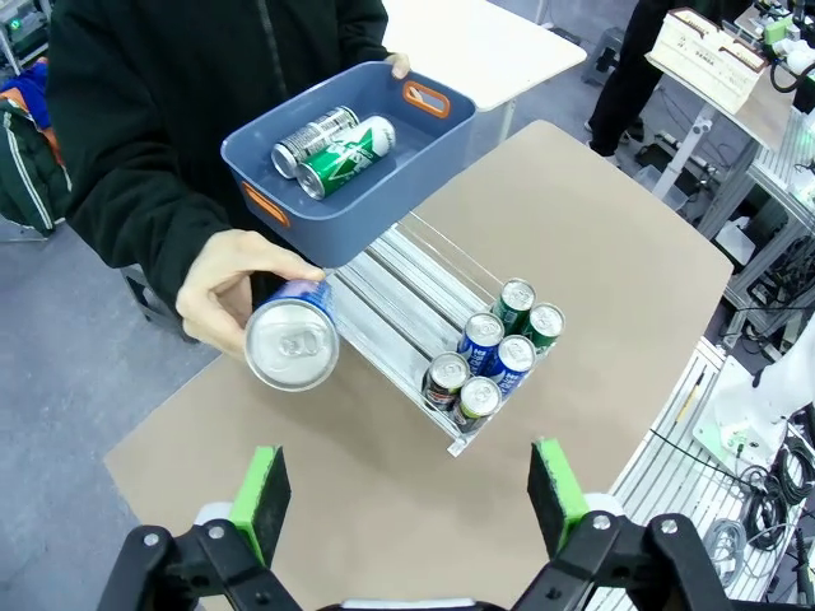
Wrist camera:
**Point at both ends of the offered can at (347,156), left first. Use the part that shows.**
(302,188) and (393,126)

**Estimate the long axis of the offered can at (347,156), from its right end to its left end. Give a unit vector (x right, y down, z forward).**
(-0.65, 0.65, -0.40)

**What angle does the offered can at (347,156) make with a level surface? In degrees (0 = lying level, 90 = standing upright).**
0 deg

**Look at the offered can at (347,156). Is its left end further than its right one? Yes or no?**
no

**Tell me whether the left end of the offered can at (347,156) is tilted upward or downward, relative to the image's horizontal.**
down

